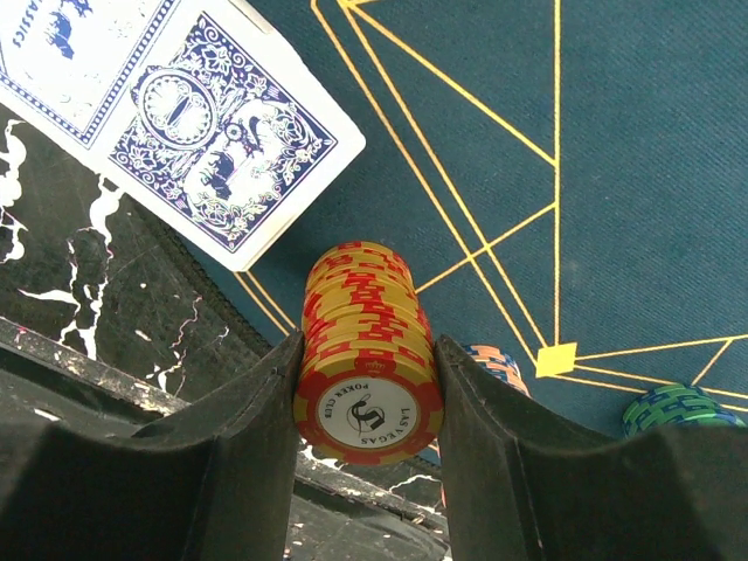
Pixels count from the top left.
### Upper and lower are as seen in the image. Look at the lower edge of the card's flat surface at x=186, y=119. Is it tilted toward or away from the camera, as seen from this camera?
Away

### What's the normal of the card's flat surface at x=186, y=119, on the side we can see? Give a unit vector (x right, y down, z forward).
[0.02, 0.51, -0.86]

